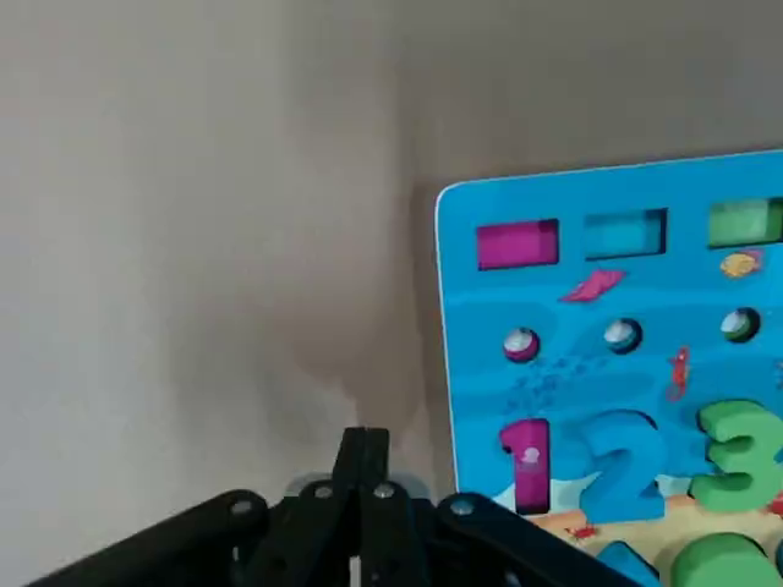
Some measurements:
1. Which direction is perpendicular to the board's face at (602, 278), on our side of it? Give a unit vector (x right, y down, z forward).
x=-0.01, y=0.23, z=-0.97
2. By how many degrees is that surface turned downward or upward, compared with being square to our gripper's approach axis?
7° downward.
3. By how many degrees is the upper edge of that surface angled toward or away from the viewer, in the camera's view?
13° toward the viewer.
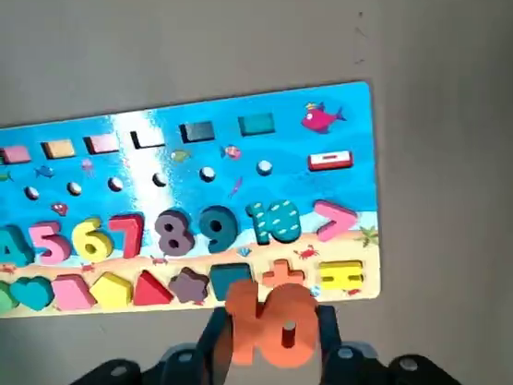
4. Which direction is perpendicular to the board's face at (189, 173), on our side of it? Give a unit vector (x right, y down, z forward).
x=-0.18, y=0.36, z=-0.92
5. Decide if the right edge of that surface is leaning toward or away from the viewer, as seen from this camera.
Toward the viewer.
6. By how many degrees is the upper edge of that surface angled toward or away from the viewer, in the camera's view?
19° toward the viewer.
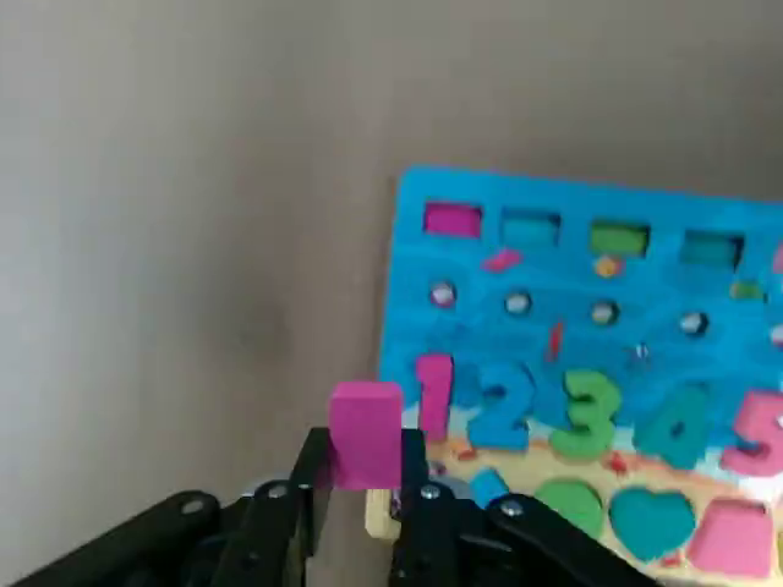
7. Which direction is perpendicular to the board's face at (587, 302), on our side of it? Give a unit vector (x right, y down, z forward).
x=-0.07, y=0.15, z=-0.99
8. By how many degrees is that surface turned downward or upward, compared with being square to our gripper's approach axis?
2° downward.
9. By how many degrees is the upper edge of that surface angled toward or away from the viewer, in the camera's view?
10° toward the viewer.
